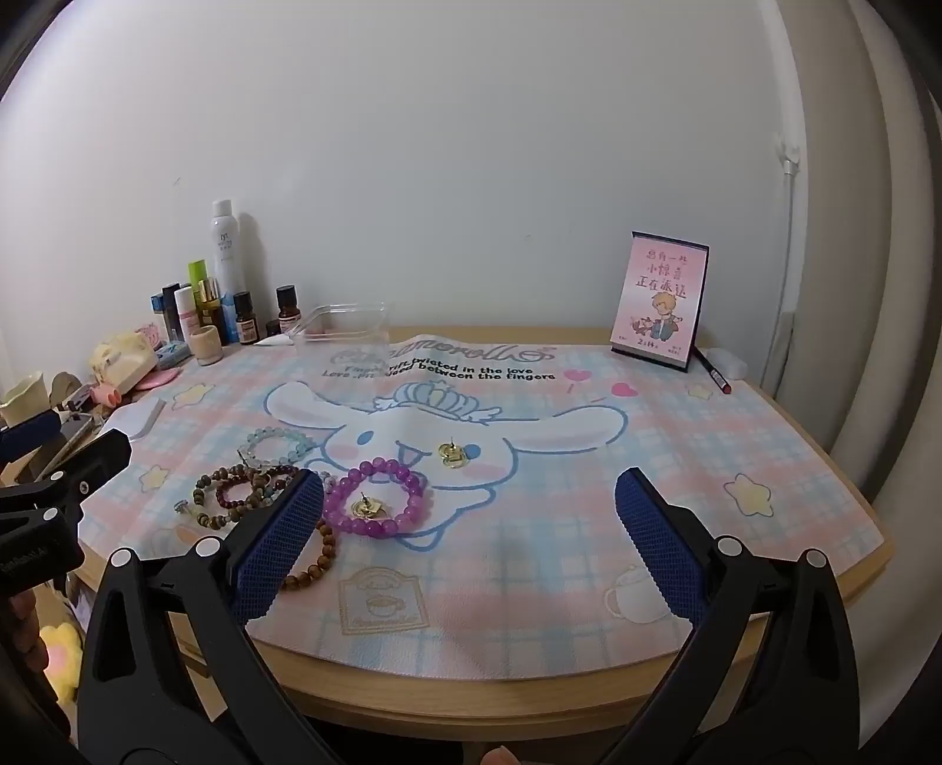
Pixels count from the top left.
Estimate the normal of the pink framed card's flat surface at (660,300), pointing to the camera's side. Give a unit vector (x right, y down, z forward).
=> (-0.56, -0.10, -0.82)
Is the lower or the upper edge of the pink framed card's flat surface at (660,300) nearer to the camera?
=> Lower
